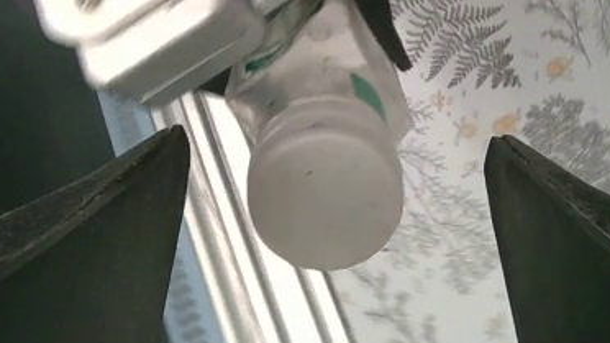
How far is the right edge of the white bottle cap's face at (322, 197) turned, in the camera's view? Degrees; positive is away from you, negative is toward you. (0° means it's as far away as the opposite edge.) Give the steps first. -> Normal (right, down, forward): [0.01, 0.40, -0.92]
Result: 2
